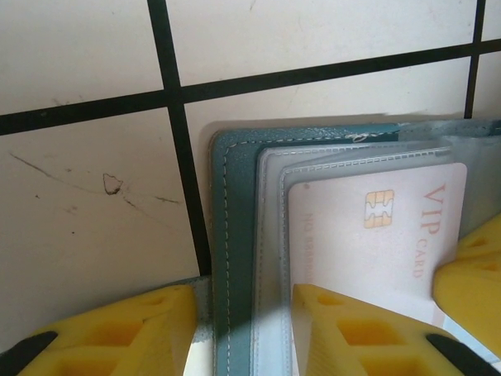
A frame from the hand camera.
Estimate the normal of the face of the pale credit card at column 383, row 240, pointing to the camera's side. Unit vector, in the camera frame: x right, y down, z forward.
(0.26, 0.28, -0.92)
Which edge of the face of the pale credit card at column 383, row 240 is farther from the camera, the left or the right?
the right edge
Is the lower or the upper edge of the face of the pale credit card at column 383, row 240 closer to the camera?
the upper edge
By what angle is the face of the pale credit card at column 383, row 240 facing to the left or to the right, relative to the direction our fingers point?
13° to the right
